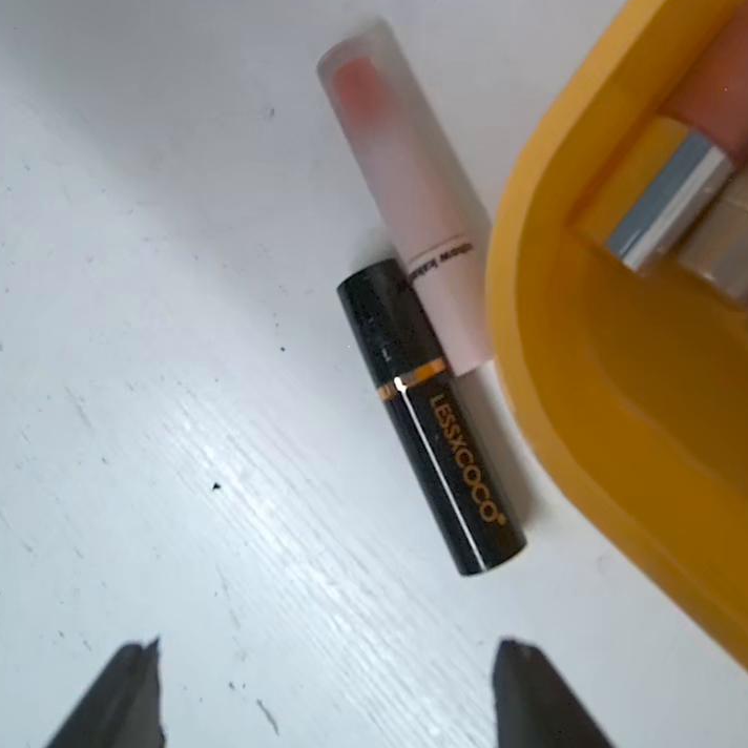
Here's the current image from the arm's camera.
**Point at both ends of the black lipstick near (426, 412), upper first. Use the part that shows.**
(369, 265) and (488, 572)

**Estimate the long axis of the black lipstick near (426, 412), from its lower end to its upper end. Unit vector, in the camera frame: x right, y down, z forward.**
(-0.37, -0.93, 0.01)

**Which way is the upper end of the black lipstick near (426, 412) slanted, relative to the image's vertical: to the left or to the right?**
Left.

